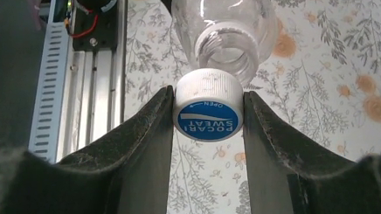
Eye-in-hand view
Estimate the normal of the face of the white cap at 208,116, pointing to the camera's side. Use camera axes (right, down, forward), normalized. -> x=-0.07, y=0.69, z=-0.72
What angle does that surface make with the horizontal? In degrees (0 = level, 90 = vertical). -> 62 degrees.
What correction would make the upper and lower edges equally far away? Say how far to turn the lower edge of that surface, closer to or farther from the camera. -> Turn it 45 degrees closer to the camera.
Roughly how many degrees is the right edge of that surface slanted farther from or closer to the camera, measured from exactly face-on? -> 2 degrees closer.
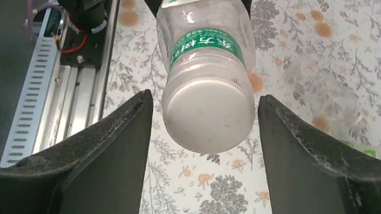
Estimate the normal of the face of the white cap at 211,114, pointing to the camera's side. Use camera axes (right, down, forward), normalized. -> x=0.03, y=0.55, z=-0.83
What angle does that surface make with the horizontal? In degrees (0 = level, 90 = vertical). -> 59 degrees.
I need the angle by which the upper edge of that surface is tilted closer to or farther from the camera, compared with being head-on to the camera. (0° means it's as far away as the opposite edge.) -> 35 degrees closer.
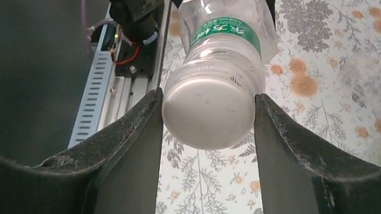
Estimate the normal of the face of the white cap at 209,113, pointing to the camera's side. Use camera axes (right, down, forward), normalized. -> x=-0.09, y=0.56, z=-0.82
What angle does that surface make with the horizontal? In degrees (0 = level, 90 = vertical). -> 63 degrees.
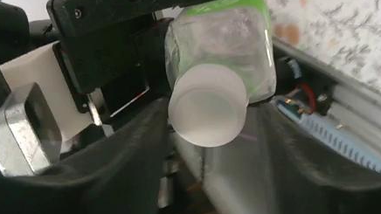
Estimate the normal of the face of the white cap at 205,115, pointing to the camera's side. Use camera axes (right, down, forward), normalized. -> x=-0.14, y=0.46, z=-0.88
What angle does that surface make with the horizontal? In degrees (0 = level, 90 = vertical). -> 59 degrees.
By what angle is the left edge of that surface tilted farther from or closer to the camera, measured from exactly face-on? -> 6 degrees farther.
